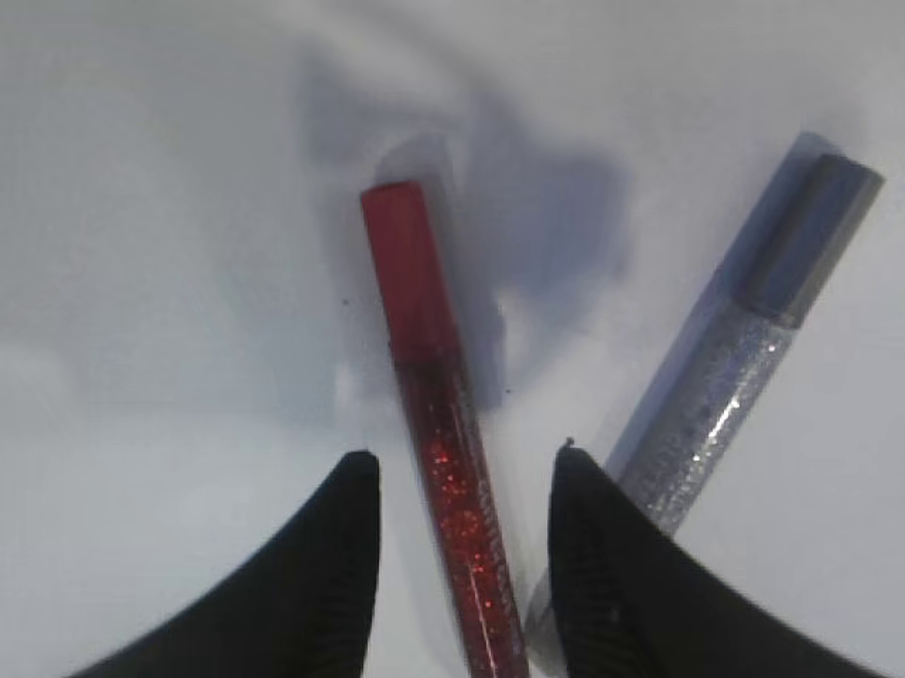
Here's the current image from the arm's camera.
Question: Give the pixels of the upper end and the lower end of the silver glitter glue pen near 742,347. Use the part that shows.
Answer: 854,162 and 640,516

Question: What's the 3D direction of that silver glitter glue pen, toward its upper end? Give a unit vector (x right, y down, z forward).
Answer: (0.42, -0.87, -0.27)

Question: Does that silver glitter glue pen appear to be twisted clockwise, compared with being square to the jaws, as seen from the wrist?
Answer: yes

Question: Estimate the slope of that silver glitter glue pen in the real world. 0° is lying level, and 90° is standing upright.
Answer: 0 degrees

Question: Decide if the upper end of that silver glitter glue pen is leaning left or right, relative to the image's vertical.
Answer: right

